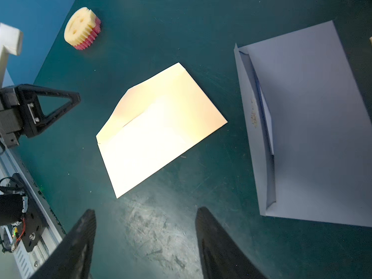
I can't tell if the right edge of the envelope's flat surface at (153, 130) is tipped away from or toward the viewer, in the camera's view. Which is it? Toward the viewer
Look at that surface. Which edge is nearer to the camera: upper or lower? The lower edge
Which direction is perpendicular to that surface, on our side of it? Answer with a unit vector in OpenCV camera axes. x=-0.25, y=-0.19, z=-0.95
